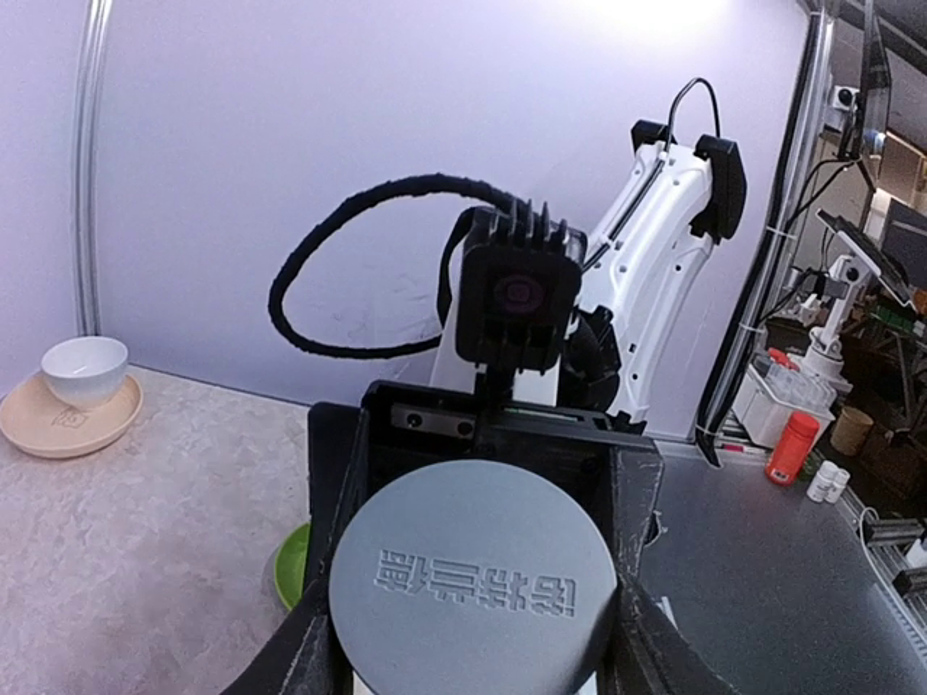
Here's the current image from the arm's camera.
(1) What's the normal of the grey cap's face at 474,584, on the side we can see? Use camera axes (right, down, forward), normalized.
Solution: [0.06, -0.61, -0.79]
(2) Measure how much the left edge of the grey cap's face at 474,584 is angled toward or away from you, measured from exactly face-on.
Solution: 5 deg toward
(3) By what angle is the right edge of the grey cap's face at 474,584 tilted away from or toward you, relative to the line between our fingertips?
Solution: 5 deg away
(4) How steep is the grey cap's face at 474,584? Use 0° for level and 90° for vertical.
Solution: 29 deg
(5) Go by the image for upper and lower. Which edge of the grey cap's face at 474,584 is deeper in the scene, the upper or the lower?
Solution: Upper
